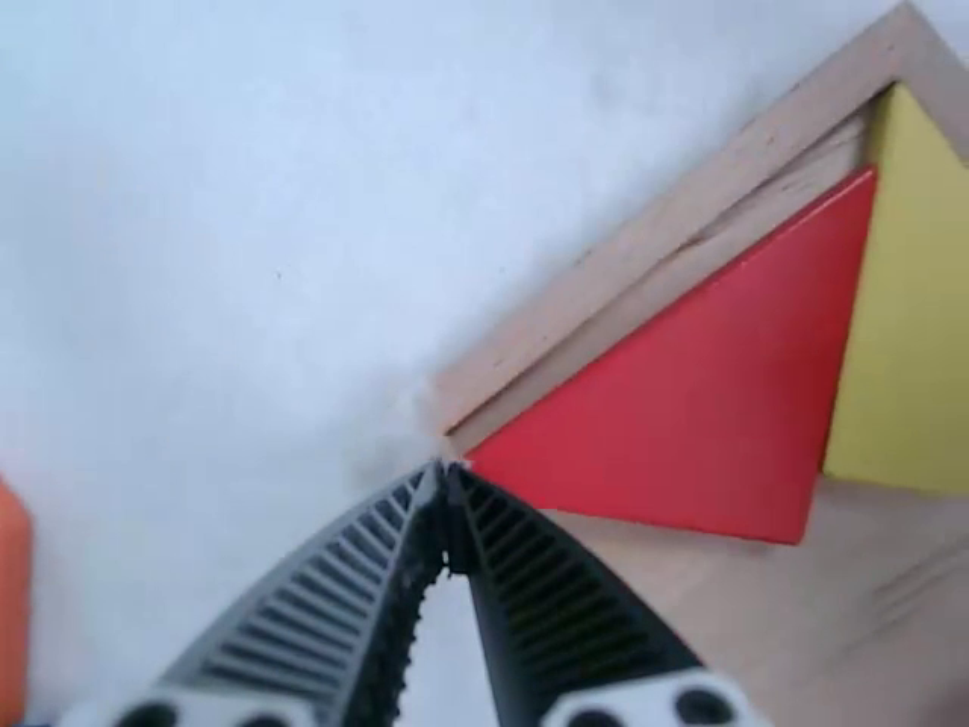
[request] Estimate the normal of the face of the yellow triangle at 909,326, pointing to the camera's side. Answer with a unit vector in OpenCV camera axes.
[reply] x=-0.09, y=0.10, z=-0.99
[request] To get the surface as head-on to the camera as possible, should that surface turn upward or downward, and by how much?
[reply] turn it 3° up
